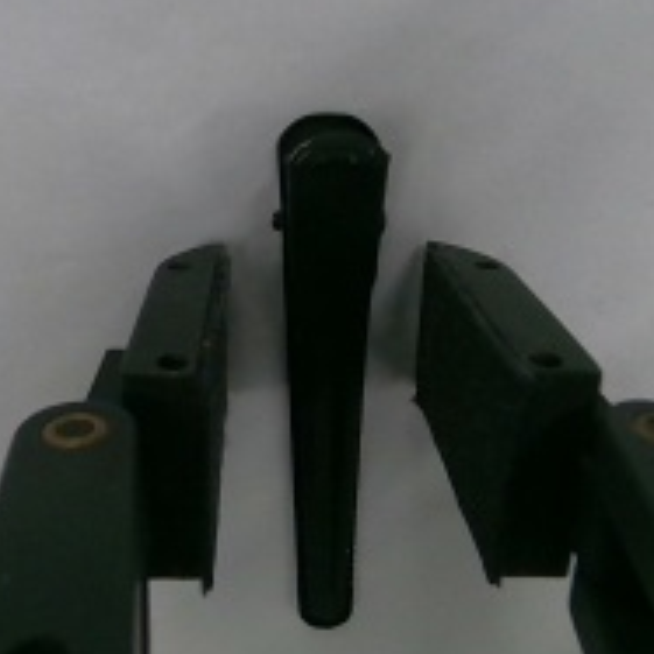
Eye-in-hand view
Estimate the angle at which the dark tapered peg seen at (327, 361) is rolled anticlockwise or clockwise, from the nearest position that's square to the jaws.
Anticlockwise by 2°.

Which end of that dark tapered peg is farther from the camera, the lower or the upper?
The lower end.

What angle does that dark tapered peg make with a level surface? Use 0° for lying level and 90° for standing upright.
3°.

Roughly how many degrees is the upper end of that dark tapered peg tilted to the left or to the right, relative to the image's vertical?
0°.

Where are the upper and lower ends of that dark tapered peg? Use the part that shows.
(328, 113) and (326, 628)

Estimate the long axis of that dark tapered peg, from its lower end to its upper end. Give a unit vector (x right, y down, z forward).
(0.01, -0.92, -0.38)

